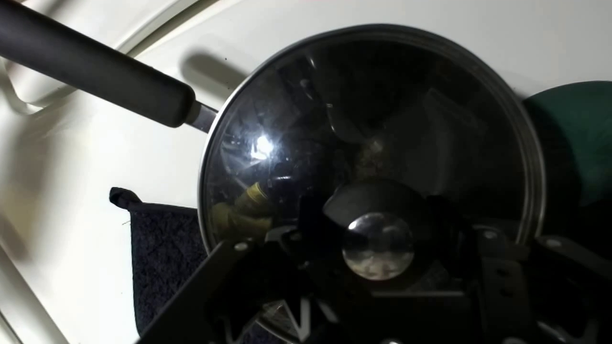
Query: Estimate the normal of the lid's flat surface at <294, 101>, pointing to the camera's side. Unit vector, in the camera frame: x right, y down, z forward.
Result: x=-0.04, y=0.04, z=-1.00
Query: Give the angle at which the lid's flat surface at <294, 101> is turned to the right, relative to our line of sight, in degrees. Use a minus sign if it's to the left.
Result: -4
